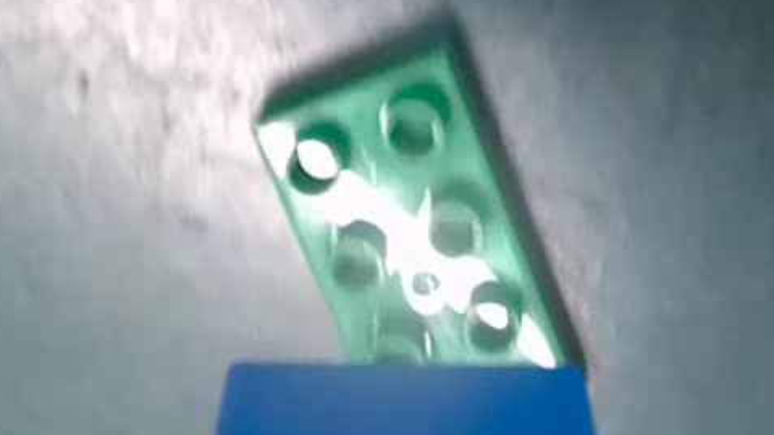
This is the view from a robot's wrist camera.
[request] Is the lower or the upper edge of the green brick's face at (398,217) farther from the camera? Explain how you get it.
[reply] Normal (right, down, forward): [-0.10, 0.52, -0.85]
Result: Lower
